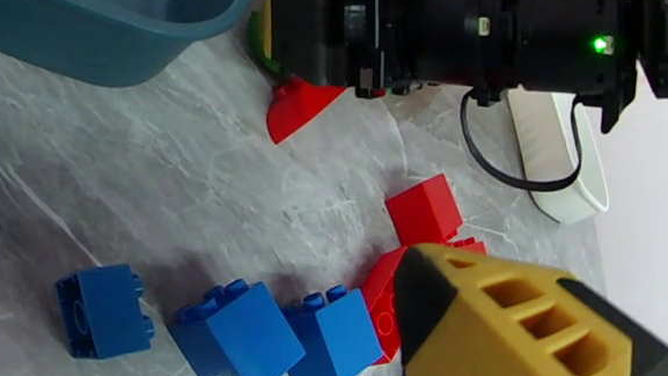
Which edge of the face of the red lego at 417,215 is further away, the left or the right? left
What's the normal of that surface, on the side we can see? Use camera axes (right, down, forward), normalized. (-0.62, 0.18, -0.76)
